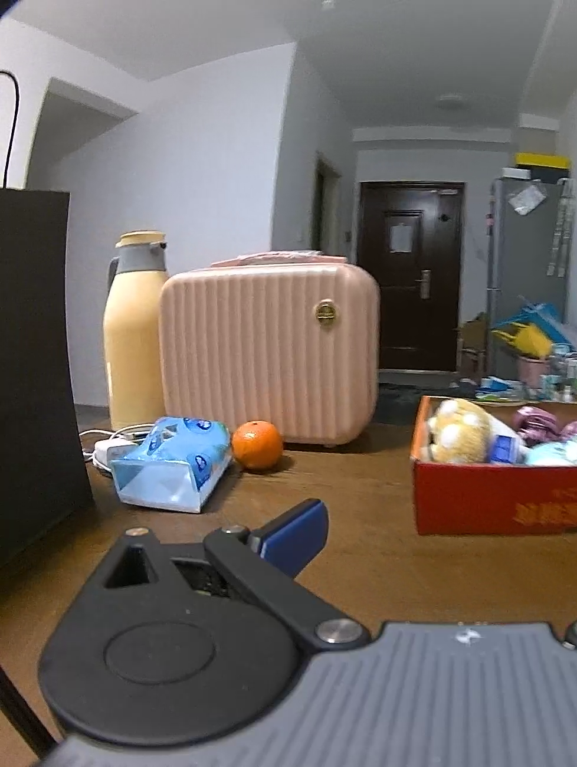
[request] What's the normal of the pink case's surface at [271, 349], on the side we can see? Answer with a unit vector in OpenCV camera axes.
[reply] [-0.32, 0.21, -0.92]
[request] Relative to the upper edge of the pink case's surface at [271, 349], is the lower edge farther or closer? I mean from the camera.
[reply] Farther
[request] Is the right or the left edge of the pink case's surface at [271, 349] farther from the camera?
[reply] Left
